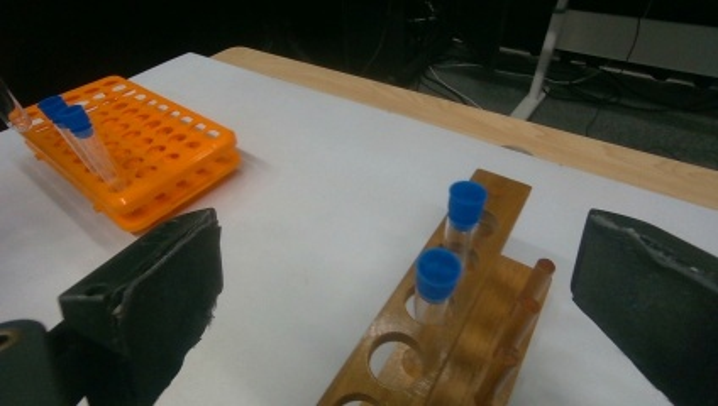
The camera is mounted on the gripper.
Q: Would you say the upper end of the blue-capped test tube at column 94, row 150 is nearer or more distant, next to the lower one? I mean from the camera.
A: Nearer
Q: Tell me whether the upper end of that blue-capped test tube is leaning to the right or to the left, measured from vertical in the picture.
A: Left
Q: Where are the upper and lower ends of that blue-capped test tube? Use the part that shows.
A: column 67, row 107 and column 118, row 190
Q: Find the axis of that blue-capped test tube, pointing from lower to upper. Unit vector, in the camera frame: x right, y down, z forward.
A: x=0.09, y=-0.63, z=-0.77
